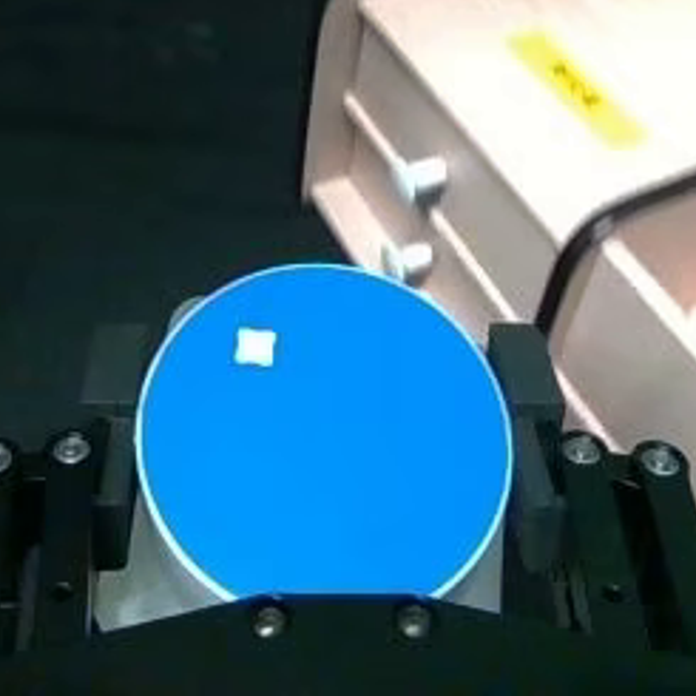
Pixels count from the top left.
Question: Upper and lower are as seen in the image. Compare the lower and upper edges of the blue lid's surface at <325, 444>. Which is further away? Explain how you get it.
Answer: Normal (right, down, forward): [0.04, -0.59, -0.81]
Result: Upper.

